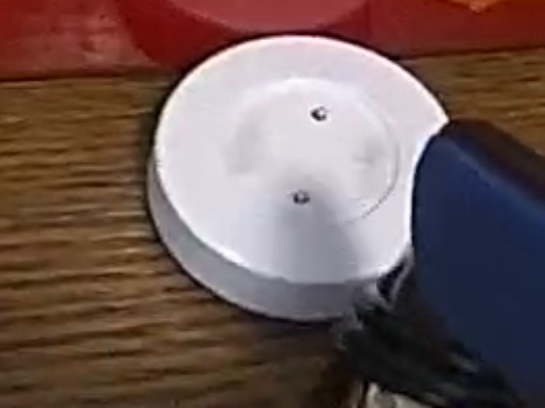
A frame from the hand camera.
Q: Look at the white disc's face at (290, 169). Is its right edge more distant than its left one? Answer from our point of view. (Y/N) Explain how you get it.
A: Normal (right, down, forward): x=0.13, y=-0.55, z=-0.82
Result: Y
